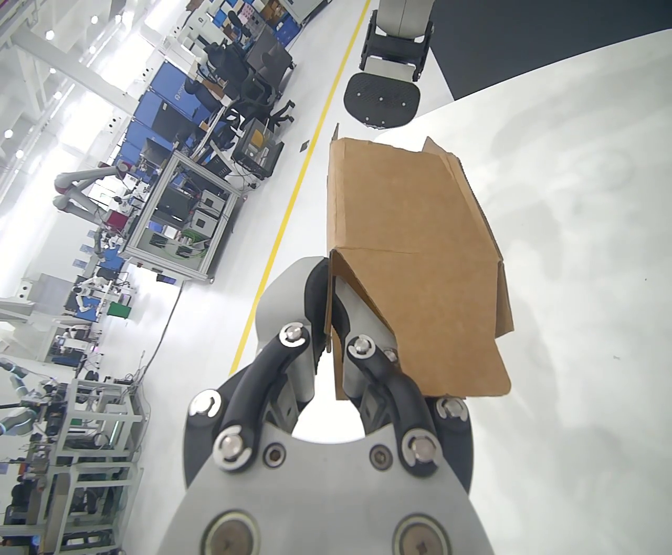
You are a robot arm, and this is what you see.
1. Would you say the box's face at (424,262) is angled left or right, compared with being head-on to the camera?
Right.
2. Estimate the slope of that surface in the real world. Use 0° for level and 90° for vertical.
49 degrees.
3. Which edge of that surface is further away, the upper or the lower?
The upper edge.
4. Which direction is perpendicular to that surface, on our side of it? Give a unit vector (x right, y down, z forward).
(0.13, -0.52, -0.85)
